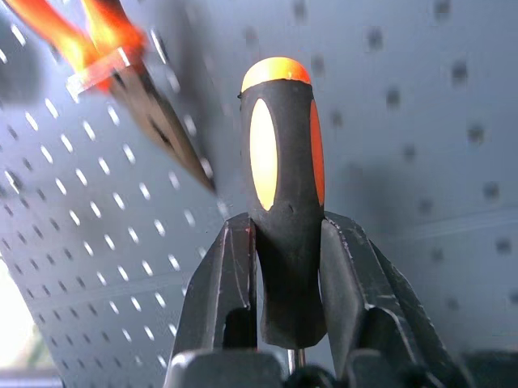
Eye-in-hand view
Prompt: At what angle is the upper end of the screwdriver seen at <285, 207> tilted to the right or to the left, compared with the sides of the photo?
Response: to the left by 4 degrees

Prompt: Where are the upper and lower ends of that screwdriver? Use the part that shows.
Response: <273, 57> and <296, 362>

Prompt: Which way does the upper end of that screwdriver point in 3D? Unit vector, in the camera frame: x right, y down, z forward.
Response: (-0.08, -1.00, -0.06)

